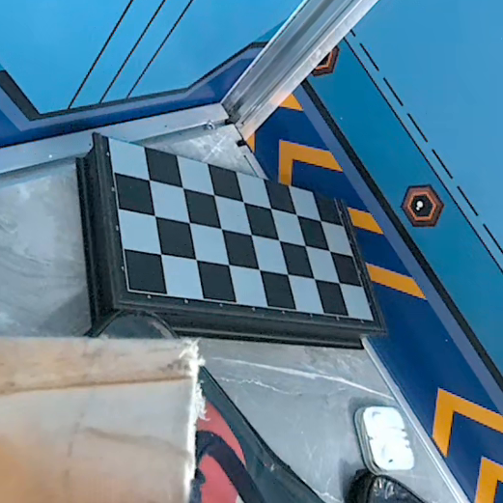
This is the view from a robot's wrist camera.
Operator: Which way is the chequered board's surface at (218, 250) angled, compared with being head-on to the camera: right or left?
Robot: right
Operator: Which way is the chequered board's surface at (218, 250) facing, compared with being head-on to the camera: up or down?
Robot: up
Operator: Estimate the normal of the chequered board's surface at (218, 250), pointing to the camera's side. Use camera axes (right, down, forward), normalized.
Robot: (0.59, -0.49, -0.64)
